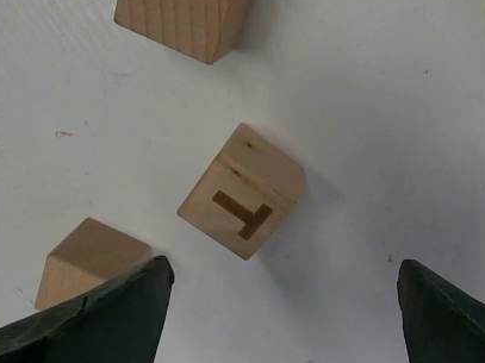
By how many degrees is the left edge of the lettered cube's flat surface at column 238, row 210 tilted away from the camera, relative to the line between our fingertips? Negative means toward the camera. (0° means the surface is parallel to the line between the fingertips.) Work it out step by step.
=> Normal (right, down, forward): [-0.20, 0.39, -0.90]
Line between the fingertips: [0.99, 0.00, -0.13]
Result: 5
